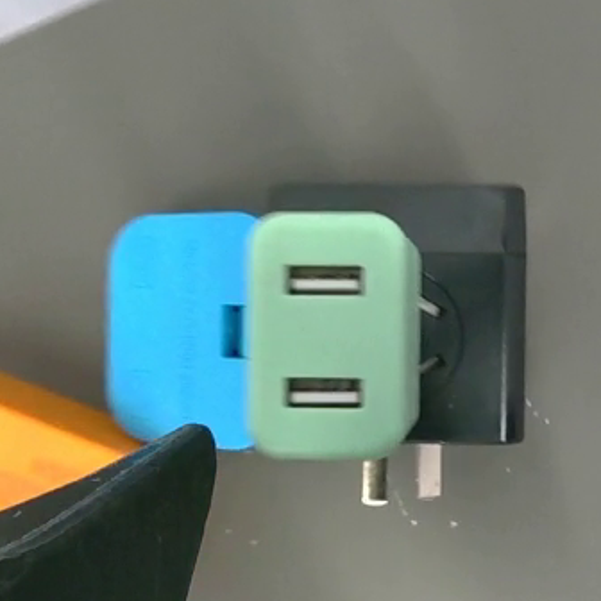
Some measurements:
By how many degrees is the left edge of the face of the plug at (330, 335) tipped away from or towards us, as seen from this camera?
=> Away by 6 degrees.
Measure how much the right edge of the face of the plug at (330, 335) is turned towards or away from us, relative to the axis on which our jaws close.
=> Away by 2 degrees.
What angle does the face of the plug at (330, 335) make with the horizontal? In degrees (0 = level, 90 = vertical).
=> 3 degrees.
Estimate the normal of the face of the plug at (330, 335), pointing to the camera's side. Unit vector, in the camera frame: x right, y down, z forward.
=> [-0.15, -0.03, -0.99]
